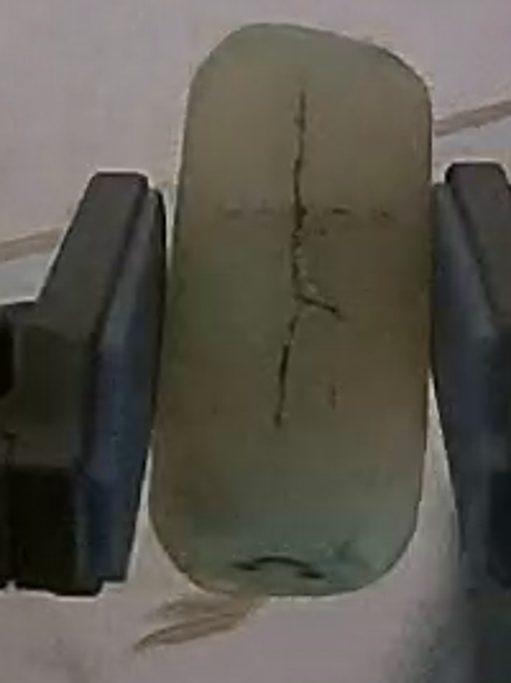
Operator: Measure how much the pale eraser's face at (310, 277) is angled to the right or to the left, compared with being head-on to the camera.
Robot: 8 degrees right
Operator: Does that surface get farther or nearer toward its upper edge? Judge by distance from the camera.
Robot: Farther
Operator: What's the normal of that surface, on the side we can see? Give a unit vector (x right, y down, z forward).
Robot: (0.10, -0.44, -0.89)
